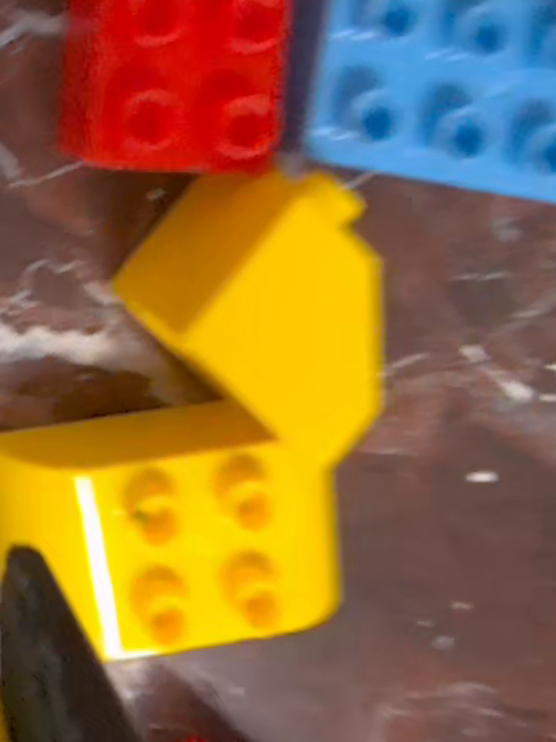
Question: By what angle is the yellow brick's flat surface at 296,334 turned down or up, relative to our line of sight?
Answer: Down by 19 degrees.

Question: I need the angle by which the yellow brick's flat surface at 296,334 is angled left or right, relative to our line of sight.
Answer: Right by 32 degrees.

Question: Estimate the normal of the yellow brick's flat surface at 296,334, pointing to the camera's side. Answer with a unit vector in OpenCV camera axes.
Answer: (0.49, 0.31, -0.82)

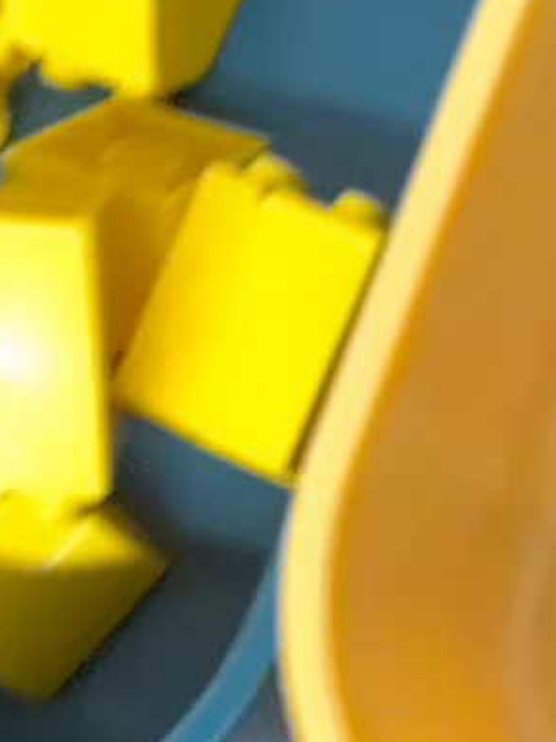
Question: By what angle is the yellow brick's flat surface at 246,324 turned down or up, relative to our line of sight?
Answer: Up by 18 degrees.

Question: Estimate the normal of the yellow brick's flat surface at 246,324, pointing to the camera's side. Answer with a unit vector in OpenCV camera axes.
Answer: (-0.35, -0.27, -0.90)

